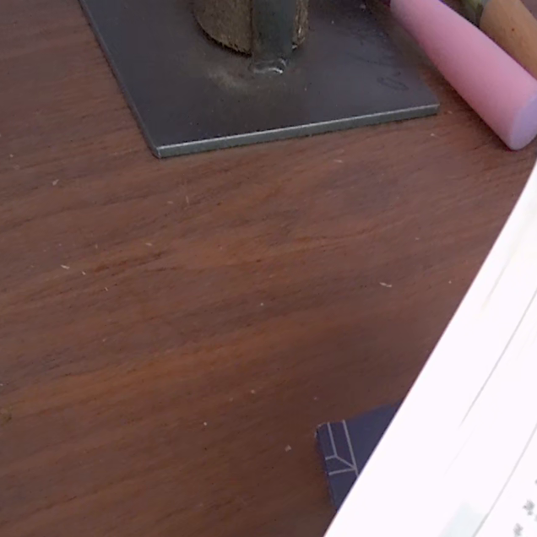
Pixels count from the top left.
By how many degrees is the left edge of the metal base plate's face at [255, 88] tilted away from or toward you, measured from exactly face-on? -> toward me by 4°
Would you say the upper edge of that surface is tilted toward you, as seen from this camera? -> no
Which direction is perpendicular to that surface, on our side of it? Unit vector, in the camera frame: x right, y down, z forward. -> [0.03, -0.73, -0.69]
